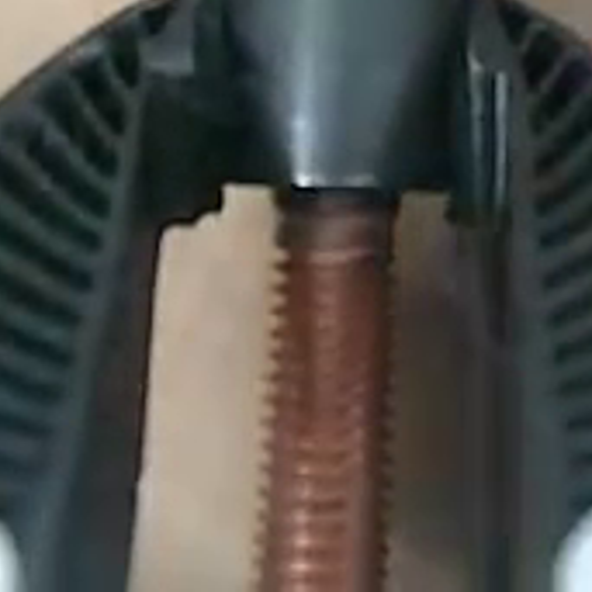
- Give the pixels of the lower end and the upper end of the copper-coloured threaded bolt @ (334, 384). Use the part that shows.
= (320, 591) and (347, 194)
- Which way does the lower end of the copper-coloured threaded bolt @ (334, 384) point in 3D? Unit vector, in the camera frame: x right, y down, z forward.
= (-0.06, 1.00, -0.04)
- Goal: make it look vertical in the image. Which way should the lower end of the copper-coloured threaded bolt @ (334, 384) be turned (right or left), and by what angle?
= turn it right by 4 deg
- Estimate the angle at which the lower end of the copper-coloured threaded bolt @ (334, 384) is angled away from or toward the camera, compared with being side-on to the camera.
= 0 deg
